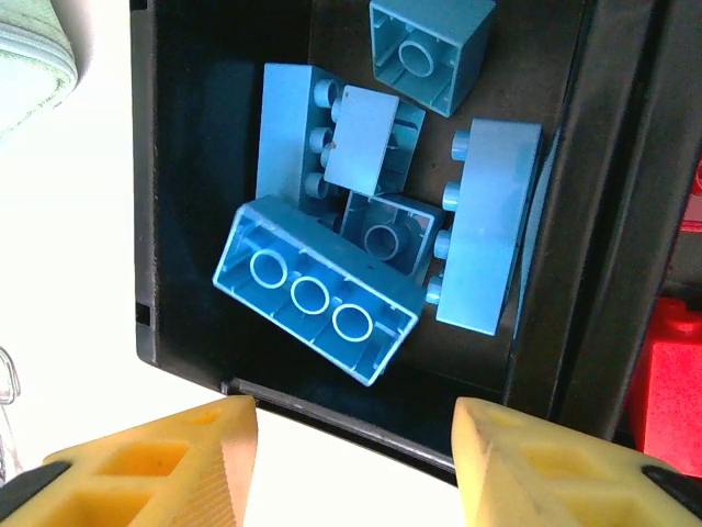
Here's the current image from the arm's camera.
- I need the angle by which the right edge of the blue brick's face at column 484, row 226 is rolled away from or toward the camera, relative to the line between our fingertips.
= 25 degrees toward
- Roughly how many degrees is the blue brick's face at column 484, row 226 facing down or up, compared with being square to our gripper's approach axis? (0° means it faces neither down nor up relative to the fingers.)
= 15 degrees up
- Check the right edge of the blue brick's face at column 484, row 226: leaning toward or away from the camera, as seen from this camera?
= Toward
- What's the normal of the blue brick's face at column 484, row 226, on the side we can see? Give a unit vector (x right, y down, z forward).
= (-0.42, 0.19, -0.89)
